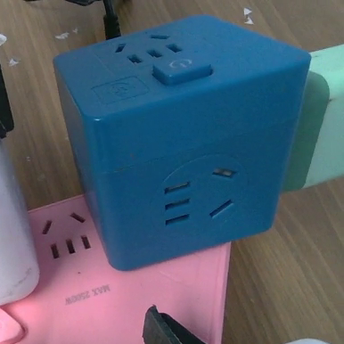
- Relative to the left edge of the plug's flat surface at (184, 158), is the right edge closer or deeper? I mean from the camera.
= Deeper
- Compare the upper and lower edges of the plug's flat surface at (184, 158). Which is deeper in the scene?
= The lower edge
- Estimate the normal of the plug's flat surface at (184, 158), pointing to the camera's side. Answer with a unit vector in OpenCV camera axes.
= [0.38, 0.53, -0.76]
